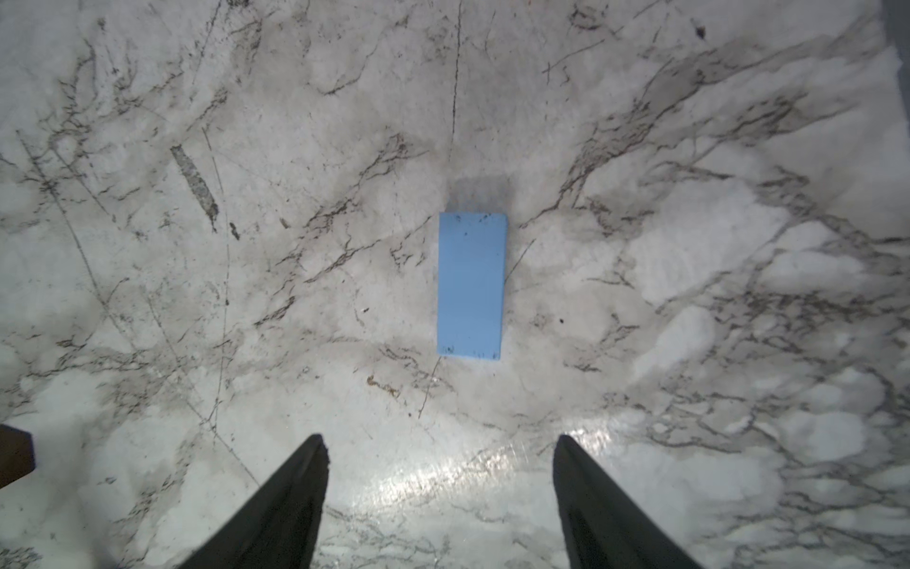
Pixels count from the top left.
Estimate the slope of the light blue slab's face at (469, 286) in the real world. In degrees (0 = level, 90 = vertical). 1 deg
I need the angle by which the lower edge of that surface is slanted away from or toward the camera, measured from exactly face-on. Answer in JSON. {"direction": "away", "degrees": 11}
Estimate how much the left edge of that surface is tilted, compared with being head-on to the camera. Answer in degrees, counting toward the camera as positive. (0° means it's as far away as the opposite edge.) -6
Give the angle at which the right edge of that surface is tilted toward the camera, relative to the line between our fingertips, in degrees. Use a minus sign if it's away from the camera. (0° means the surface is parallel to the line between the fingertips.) 11
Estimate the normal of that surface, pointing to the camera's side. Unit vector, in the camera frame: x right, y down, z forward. [-0.15, 0.19, -0.97]
